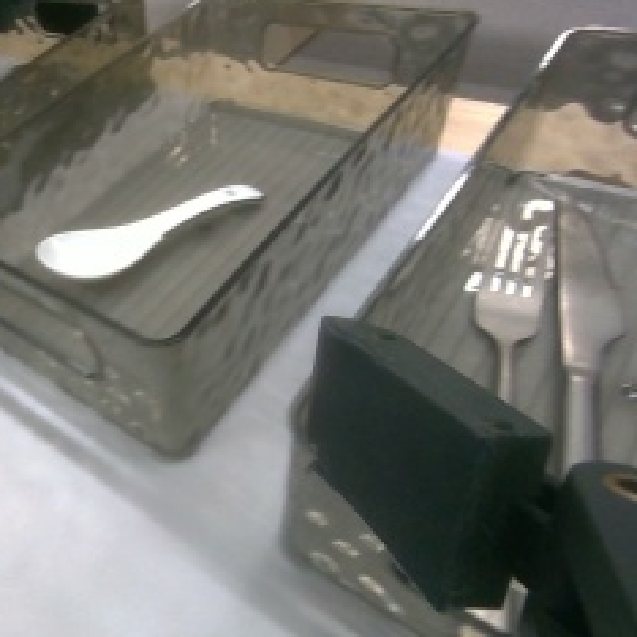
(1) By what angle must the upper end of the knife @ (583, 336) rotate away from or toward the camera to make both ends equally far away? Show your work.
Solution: Ends: upper (583, 201); lower (583, 472)
Axis, lower to upper (right, down, forward): x=0.23, y=-0.70, z=0.68
Result: Turn it 46° toward the camera.
